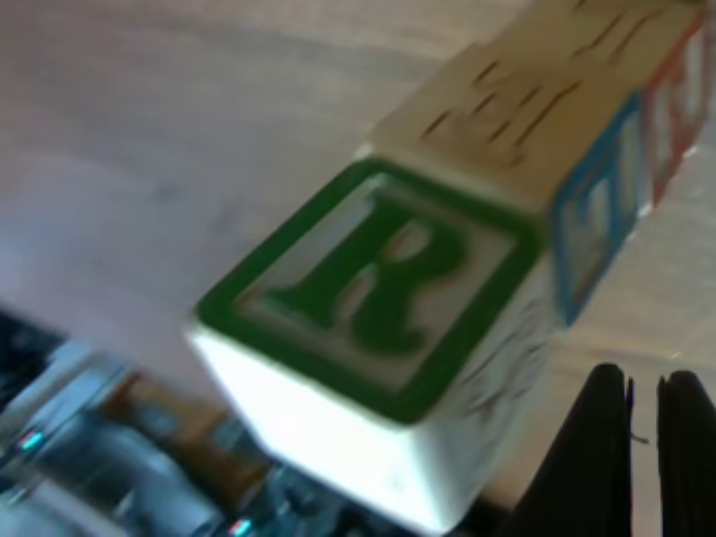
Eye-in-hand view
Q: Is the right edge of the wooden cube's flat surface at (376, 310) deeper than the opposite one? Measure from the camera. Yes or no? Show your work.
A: Normal (right, down, forward): x=-0.23, y=-0.55, z=-0.80
Result: no
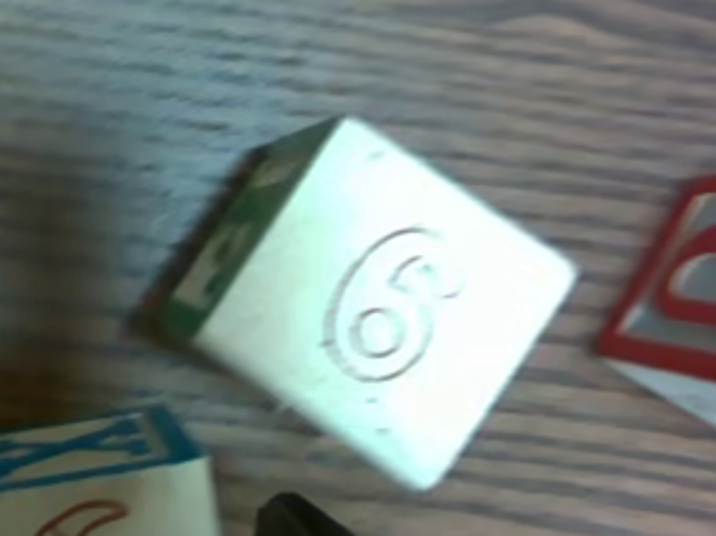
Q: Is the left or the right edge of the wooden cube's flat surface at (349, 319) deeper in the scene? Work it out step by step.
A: Normal (right, down, forward): x=0.34, y=0.03, z=-0.94
Result: right
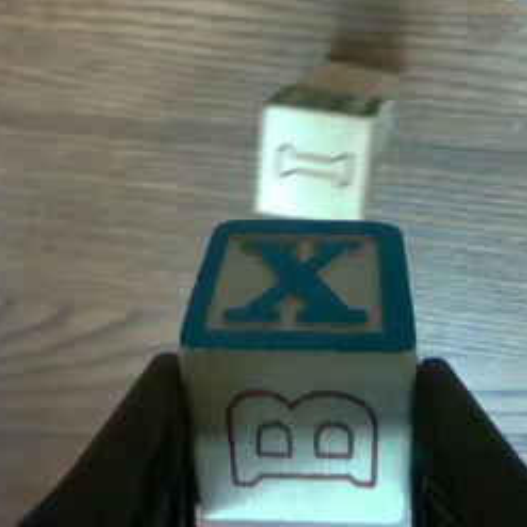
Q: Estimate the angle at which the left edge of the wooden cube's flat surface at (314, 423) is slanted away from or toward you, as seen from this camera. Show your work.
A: Normal (right, down, forward): x=-0.09, y=0.44, z=-0.89
Result: 2 degrees away
